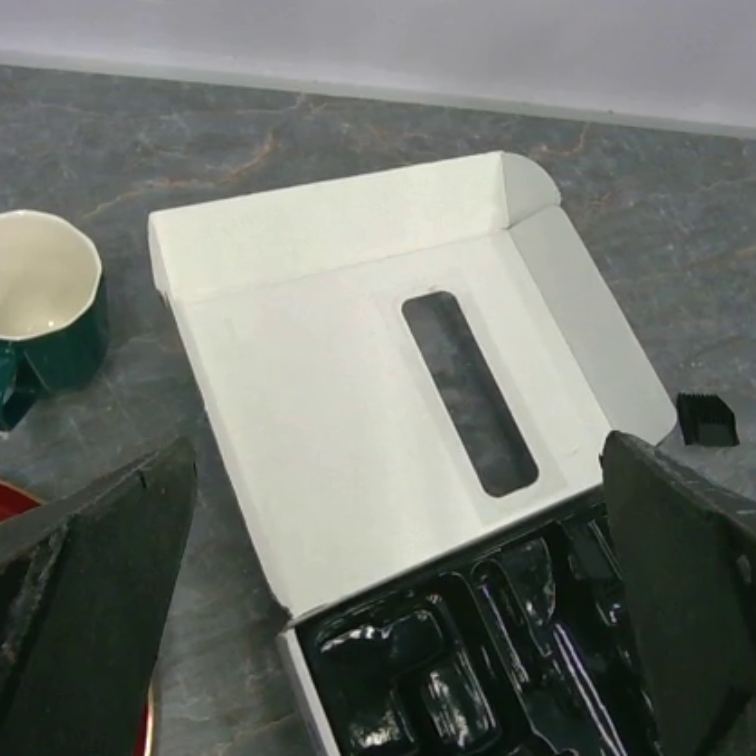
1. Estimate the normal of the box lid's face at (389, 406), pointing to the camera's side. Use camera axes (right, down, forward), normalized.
[0.26, -0.39, -0.89]
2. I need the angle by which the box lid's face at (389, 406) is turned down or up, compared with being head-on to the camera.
Up by 21 degrees.
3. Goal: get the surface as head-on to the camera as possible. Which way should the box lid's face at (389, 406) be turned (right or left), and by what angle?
Turn it left by 17 degrees.
